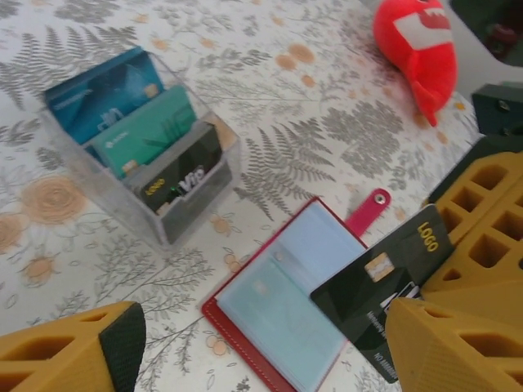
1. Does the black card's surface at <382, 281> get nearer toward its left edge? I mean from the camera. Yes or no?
Yes.
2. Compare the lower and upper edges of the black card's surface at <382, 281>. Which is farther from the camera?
Lower.
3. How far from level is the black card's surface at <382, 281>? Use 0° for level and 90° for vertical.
51°.
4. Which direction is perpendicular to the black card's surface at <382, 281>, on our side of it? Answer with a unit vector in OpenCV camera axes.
[0.28, 0.37, -0.88]
